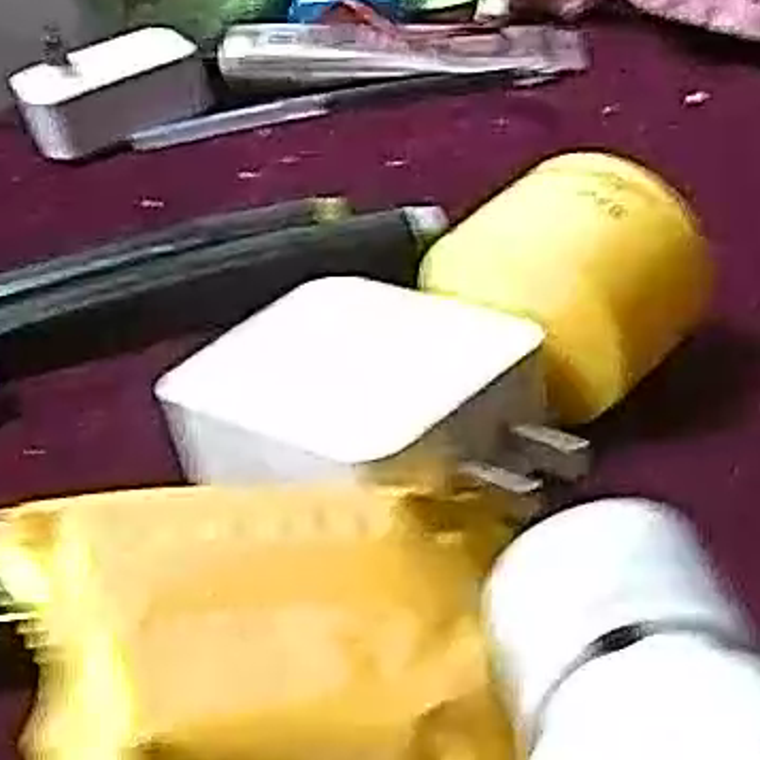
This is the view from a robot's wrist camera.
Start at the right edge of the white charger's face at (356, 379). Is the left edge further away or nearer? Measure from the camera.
further away
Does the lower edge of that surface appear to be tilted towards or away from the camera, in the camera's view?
towards
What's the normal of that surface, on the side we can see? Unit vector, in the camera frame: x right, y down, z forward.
[-0.18, -0.82, -0.54]
